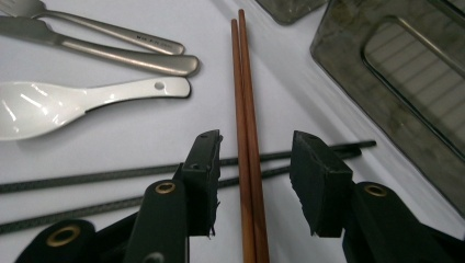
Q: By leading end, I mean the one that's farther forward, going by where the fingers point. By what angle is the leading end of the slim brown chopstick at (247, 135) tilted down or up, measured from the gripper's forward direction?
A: Up by 47 deg
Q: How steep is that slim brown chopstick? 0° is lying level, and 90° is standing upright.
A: 4 deg
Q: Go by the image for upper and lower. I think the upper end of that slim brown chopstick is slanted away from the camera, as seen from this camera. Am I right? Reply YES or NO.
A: YES
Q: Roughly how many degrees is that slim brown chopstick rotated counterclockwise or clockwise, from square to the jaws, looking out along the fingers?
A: Counterclockwise by 4 deg
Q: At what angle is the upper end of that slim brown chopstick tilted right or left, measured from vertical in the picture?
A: Left by 4 deg
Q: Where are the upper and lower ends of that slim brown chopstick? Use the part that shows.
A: (238, 10) and (257, 262)
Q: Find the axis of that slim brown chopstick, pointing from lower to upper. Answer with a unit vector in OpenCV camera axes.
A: x=-0.04, y=-0.91, z=0.42
